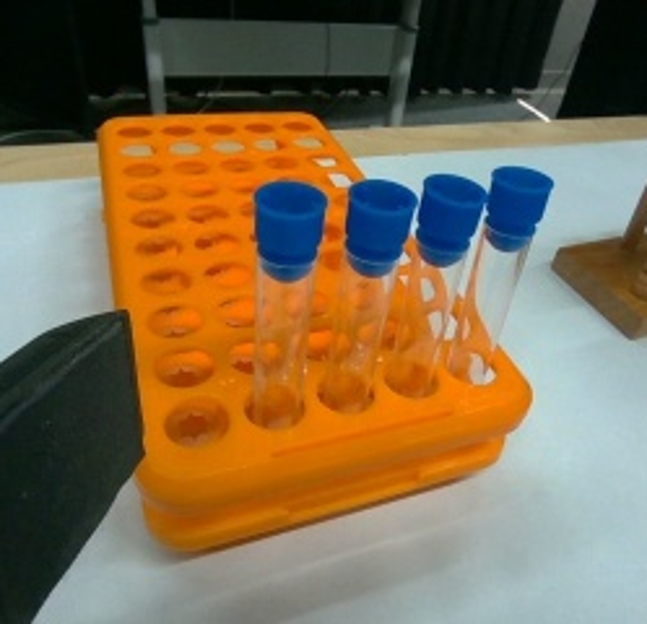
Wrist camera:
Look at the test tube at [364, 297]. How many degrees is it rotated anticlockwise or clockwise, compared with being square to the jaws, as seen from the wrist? 8° clockwise.
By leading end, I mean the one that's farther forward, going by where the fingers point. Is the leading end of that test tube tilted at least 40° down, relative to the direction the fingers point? Yes.
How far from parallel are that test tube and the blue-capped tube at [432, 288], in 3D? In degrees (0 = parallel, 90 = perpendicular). 1°.
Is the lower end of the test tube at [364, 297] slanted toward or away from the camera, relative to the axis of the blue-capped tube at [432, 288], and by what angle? 1° away from the camera.
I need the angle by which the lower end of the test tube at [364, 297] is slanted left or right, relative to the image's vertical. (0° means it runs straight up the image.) 10° left.
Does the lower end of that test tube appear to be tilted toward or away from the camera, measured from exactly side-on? Away from the camera.
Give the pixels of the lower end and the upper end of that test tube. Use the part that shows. [344, 412] and [384, 180]
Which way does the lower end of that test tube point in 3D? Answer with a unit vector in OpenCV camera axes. (-0.07, 0.71, 0.70)
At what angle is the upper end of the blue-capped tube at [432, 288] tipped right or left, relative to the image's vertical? 14° right.
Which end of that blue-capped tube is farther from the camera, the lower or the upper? The lower end.
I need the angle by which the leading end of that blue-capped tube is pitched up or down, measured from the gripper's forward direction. 65° down.
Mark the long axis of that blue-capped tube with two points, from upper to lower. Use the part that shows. [460, 176] and [405, 396]
